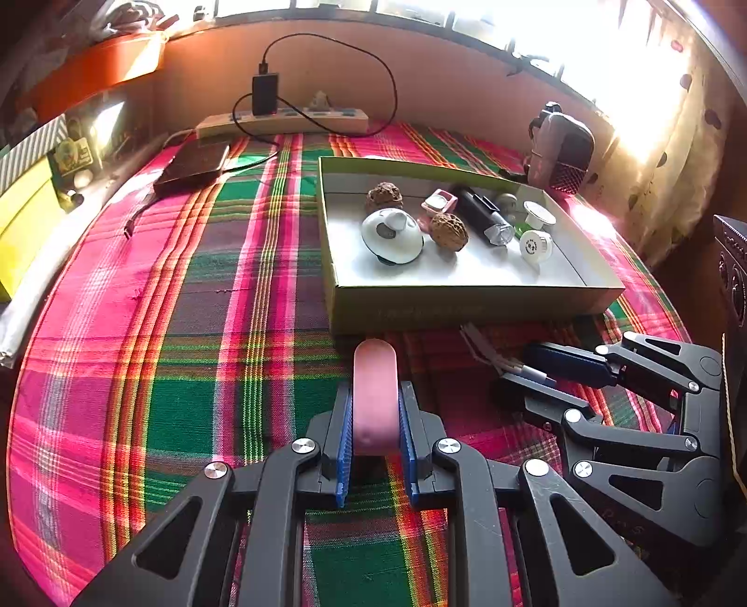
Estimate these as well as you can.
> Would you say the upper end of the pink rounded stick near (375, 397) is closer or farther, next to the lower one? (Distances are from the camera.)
Farther
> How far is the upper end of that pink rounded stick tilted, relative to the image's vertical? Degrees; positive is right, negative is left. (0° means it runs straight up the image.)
0
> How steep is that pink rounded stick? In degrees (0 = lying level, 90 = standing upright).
6 degrees
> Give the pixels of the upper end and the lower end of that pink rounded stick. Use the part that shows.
(375, 339) and (375, 455)
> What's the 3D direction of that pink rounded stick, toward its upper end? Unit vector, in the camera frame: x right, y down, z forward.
x=0.01, y=-0.83, z=0.56
